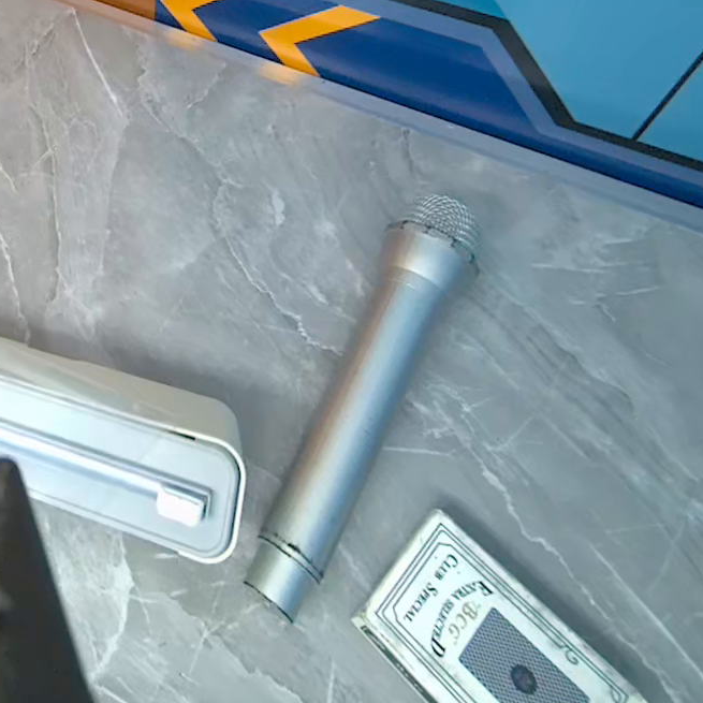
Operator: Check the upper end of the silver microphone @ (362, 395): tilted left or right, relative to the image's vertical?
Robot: Right
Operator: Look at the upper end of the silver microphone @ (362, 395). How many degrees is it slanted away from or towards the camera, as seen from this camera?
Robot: 22 deg away from the camera
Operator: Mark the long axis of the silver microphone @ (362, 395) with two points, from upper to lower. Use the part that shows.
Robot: (449, 197) and (271, 604)
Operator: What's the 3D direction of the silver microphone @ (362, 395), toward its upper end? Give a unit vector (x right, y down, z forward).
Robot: (0.42, -0.82, 0.38)
